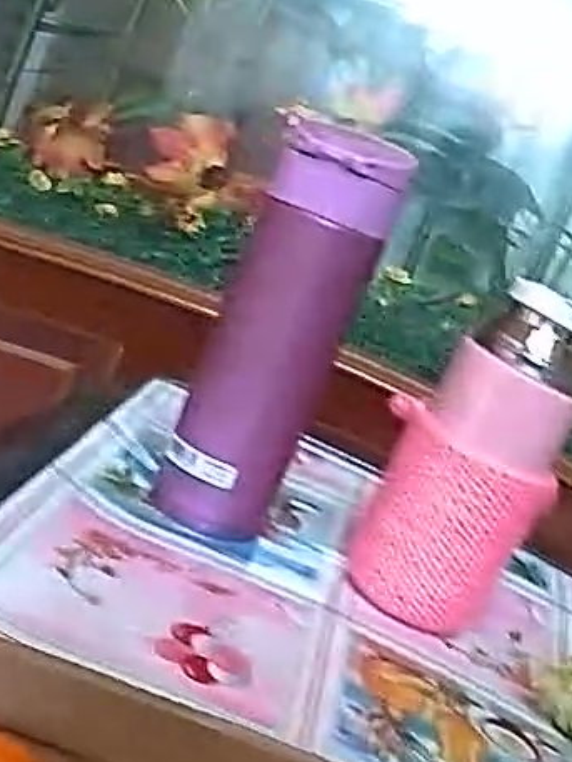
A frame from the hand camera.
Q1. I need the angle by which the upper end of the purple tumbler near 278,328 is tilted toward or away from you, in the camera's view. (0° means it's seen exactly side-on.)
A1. 7° toward me

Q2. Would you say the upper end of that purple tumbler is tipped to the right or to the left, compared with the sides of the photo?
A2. to the right

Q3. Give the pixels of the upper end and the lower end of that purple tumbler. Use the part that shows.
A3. 359,130 and 196,530

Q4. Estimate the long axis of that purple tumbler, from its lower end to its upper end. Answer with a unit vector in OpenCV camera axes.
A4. x=0.38, y=-0.91, z=-0.17

